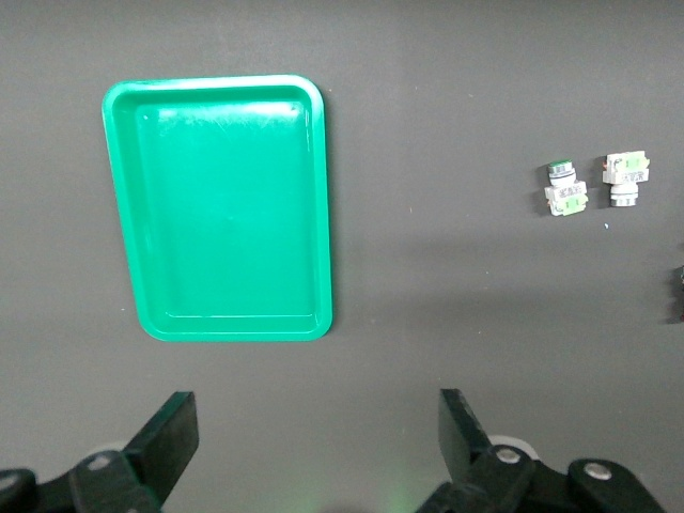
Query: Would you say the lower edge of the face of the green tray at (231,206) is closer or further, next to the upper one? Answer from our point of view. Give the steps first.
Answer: Normal (right, down, forward): [-0.06, 0.26, -0.96]
Result: further
